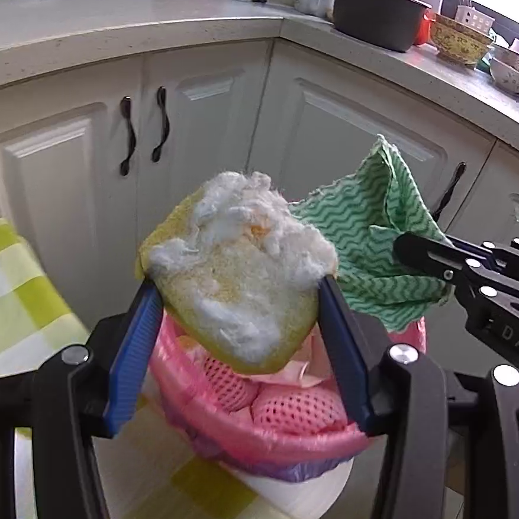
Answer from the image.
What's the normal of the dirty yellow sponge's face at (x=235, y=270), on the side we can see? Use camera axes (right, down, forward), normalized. x=0.00, y=-0.35, z=-0.94
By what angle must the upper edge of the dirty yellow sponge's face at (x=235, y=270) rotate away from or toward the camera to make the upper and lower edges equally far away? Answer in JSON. {"turn": "toward", "degrees": 19}
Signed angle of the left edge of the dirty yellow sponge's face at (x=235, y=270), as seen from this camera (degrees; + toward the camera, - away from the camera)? -4
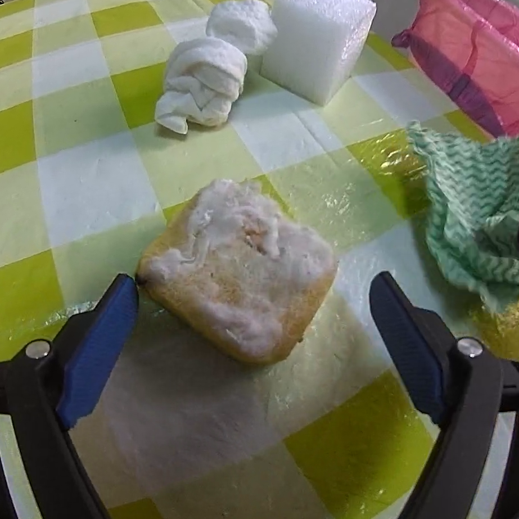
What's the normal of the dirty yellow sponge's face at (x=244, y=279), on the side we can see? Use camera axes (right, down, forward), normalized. x=0.21, y=-0.29, z=-0.93
